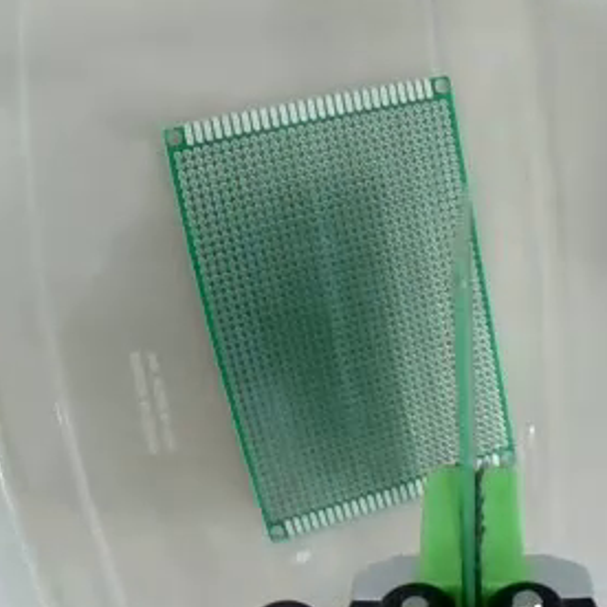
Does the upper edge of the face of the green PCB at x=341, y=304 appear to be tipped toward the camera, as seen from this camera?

yes

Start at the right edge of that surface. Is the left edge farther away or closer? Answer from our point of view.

closer

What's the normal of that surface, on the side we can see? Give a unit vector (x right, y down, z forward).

(0.15, 0.20, -0.97)

